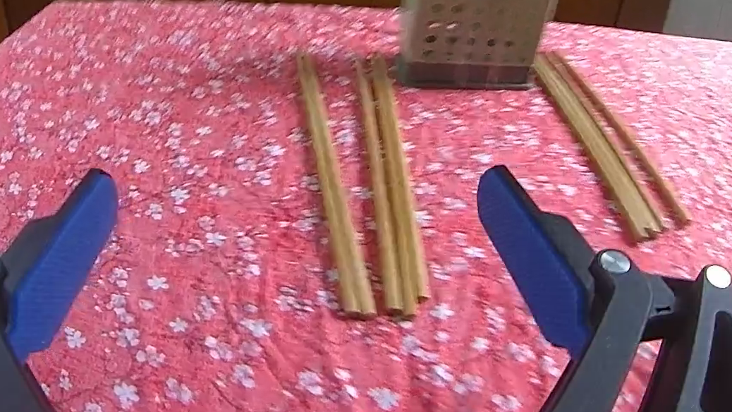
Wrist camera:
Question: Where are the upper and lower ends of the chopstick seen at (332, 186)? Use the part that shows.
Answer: (302, 52) and (360, 318)

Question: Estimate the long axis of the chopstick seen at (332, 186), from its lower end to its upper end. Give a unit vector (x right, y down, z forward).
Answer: x=-0.21, y=-0.74, z=0.64

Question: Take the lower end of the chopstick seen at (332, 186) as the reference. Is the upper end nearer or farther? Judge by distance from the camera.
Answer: farther

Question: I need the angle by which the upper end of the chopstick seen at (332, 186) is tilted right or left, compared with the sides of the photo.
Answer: 12 degrees left

